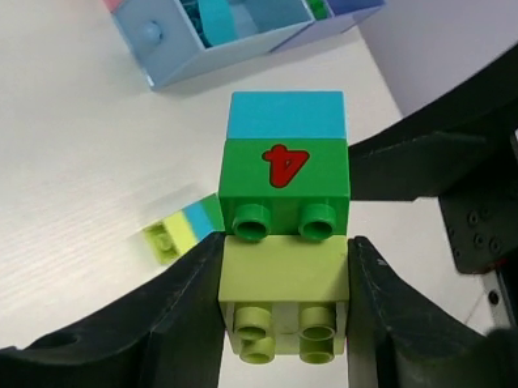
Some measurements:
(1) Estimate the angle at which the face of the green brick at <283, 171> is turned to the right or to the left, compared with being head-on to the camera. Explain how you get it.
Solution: Normal (right, down, forward): [-0.09, -0.57, -0.81]
Result: 4 degrees left
